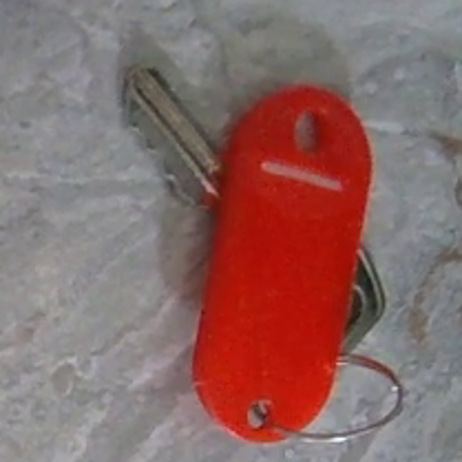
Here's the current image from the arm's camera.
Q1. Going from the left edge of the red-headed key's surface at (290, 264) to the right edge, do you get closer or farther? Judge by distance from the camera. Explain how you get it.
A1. Normal (right, down, forward): [0.61, -0.10, -0.78]
Result: Farther

